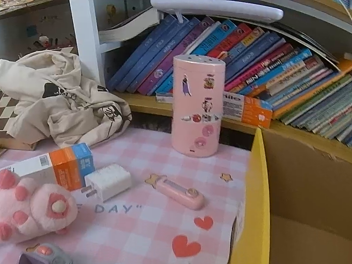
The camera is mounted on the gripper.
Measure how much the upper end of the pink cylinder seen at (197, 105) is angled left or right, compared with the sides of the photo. 5 degrees right
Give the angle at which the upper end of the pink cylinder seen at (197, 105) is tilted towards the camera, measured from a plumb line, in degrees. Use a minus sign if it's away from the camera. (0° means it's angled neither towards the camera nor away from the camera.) -2
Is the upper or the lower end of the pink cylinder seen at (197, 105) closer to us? Upper
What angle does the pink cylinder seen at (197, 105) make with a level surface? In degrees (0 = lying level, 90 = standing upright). 88 degrees
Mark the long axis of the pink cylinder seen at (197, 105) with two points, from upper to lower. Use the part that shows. (200, 55) and (191, 156)
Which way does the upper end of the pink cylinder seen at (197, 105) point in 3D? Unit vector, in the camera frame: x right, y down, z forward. [0.08, -0.91, -0.42]
